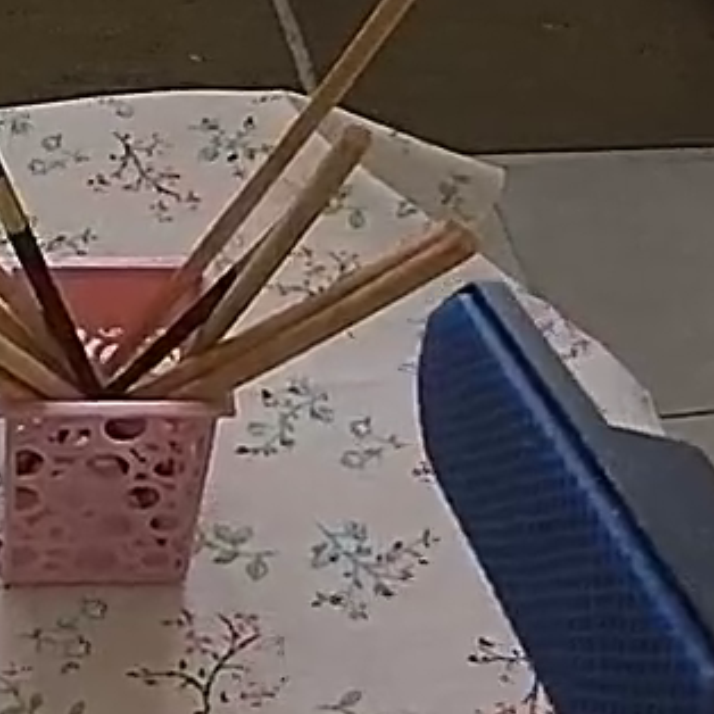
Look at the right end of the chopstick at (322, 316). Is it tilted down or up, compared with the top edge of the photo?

up

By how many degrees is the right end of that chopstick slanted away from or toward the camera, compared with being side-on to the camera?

toward the camera by 44°

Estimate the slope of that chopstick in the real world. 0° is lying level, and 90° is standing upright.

54°

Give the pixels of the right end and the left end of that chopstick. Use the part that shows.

(473, 232) and (167, 395)

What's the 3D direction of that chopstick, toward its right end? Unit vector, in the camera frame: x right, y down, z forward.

x=0.66, y=-0.31, z=-0.68

